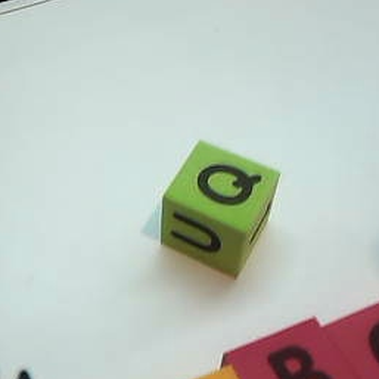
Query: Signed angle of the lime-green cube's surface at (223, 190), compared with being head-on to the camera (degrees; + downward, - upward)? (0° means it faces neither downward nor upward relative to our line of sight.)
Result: -36
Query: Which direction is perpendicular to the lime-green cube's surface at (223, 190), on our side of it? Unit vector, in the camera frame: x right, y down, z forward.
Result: (0.07, -0.59, -0.80)
